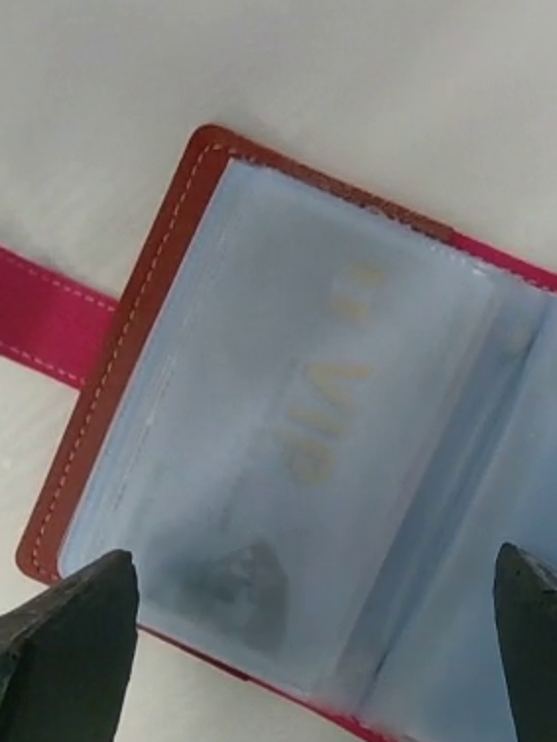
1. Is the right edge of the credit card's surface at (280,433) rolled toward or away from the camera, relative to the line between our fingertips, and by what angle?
Toward the camera by 5 degrees.
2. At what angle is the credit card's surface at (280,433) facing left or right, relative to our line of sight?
Left by 9 degrees.
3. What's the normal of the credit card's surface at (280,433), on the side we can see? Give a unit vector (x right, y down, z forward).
(-0.15, -0.06, -0.99)
